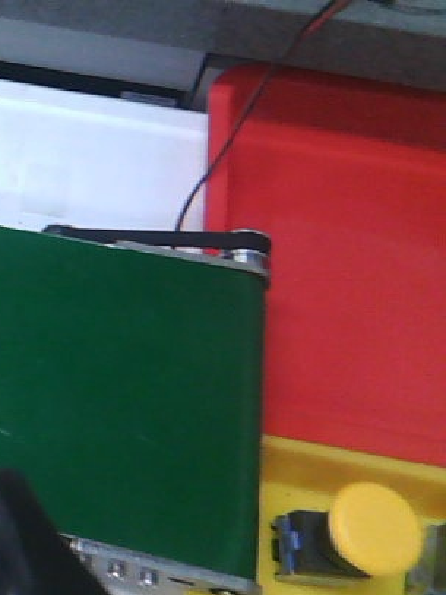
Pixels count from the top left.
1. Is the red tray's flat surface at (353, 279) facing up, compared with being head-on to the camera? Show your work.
Normal (right, down, forward): [0.31, -0.45, -0.84]
Result: yes
